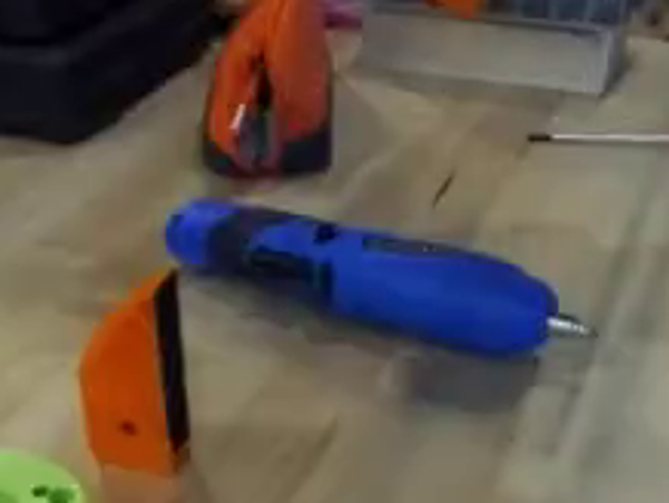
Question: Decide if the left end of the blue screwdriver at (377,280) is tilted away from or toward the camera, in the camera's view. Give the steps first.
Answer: Ends: left (167,224); right (589,336)
Axis, right to left (right, down, forward): x=-0.87, y=-0.22, z=0.45
Result: Away from the camera

